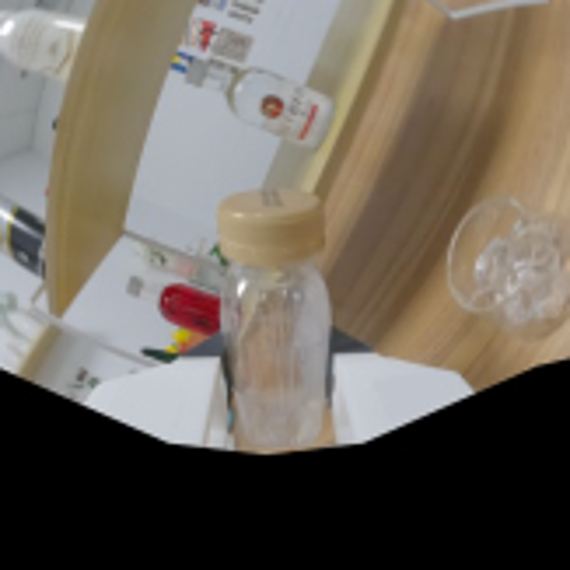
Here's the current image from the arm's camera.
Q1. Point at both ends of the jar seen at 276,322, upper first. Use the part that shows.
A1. 266,190 and 284,449

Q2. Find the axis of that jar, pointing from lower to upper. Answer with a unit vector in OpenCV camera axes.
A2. x=-0.05, y=-0.88, z=-0.46

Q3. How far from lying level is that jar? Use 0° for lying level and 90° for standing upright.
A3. 26 deg

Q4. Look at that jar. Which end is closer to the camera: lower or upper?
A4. upper

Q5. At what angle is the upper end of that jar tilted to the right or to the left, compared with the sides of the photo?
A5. 4 deg left

